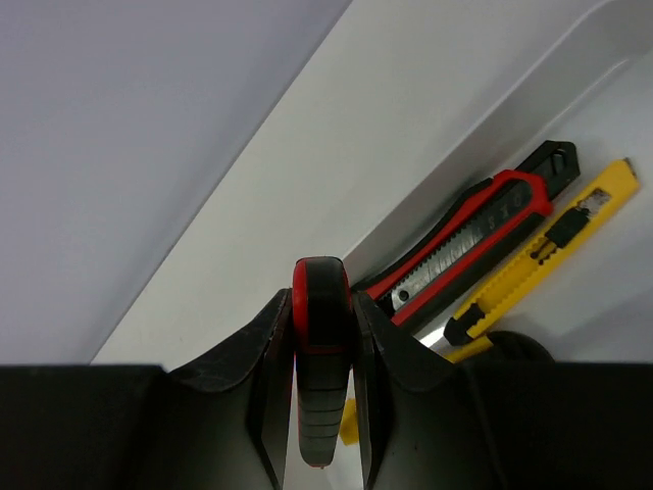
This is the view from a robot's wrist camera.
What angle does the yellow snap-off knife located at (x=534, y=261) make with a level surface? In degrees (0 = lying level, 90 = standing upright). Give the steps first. Ends: right (x=636, y=167); left (x=448, y=340)
Axis, left to right (right, down, forward): (0.54, -0.72, -0.43)
Up: (-0.70, -0.09, -0.71)
Result: 1 degree
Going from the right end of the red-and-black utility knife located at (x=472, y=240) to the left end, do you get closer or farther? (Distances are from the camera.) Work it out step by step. Ends: left (x=383, y=320); right (x=575, y=146)
Axis, right to left (right, down, forward): (-0.56, 0.66, 0.49)
Result: farther
